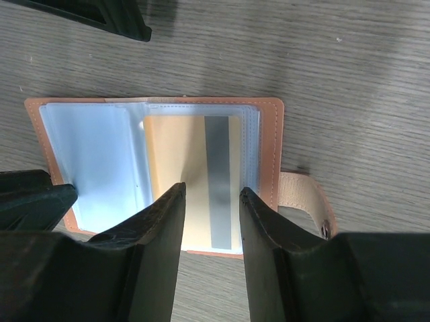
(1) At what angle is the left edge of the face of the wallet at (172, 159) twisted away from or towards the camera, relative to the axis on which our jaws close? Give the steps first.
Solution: Normal (right, down, forward): x=-0.22, y=0.35, z=-0.91
Line between the fingertips: x=1.00, y=0.01, z=0.00
Result: 12° away from the camera
